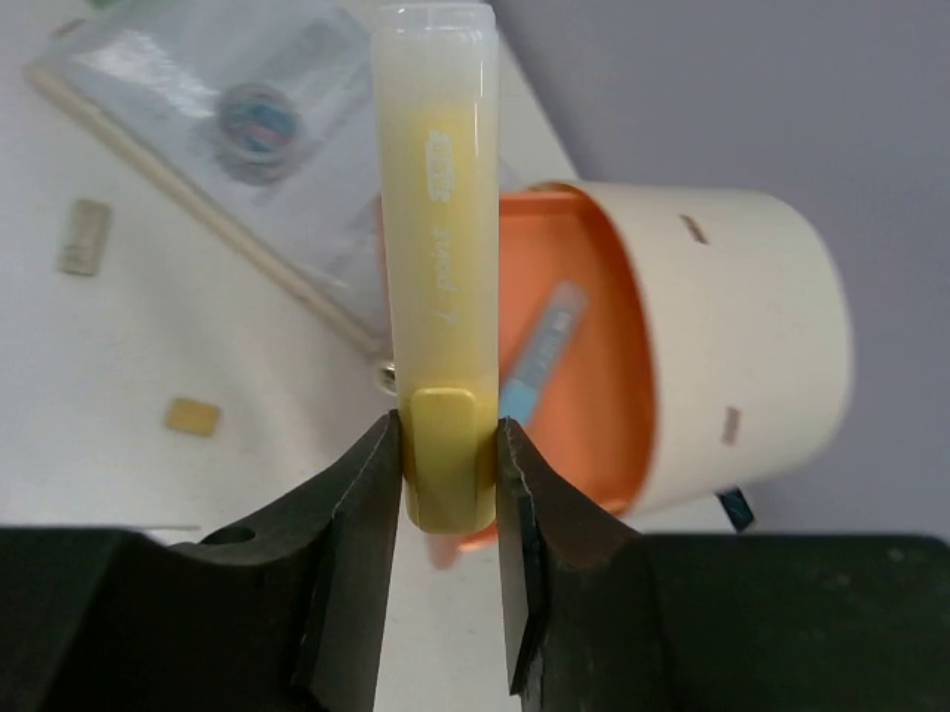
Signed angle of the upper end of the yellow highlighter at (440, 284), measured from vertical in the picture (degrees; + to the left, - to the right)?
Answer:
2
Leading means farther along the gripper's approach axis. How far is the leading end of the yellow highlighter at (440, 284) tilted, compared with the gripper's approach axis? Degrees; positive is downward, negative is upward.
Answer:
-62
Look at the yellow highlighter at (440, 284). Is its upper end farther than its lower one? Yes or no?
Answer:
no
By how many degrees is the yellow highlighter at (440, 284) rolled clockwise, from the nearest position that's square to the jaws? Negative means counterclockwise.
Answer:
-2
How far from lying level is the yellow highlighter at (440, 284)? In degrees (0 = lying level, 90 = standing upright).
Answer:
27°
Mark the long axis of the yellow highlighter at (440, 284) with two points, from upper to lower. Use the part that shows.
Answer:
(429, 4) and (451, 534)
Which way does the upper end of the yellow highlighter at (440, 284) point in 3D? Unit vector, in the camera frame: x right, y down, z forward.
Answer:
[-0.02, -0.93, -0.38]
